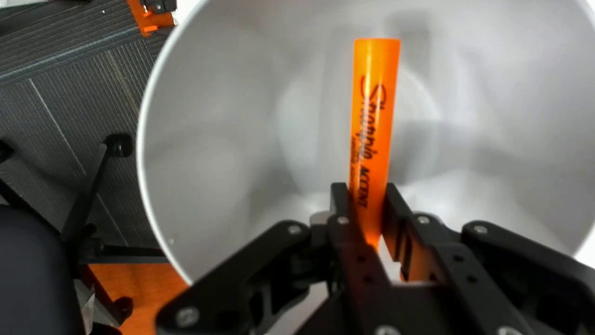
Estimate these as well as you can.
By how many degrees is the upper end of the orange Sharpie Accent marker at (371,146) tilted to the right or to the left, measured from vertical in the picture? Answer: 3° to the right.
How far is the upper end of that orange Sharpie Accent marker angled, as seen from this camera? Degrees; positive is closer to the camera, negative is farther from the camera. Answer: 20
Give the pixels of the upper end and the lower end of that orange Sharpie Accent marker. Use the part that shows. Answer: (377,37) and (365,250)
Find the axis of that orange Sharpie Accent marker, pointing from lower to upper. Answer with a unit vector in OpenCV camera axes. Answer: (-0.02, -0.93, -0.37)
